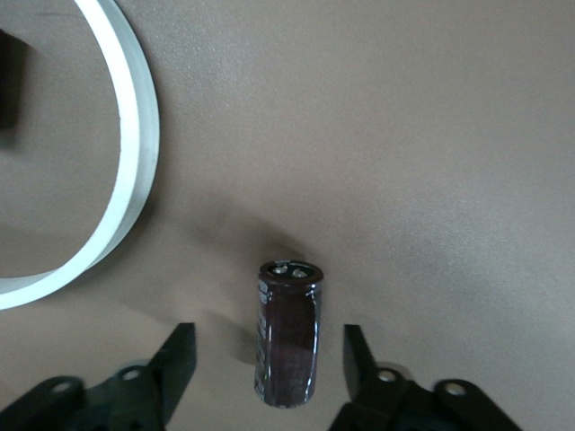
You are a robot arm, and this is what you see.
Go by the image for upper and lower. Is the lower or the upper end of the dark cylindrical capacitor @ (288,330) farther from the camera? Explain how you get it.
Ends: upper (289,261); lower (286,408)
Axis, lower to upper (right, down, forward): (0.02, -0.99, -0.17)
Result: the lower end
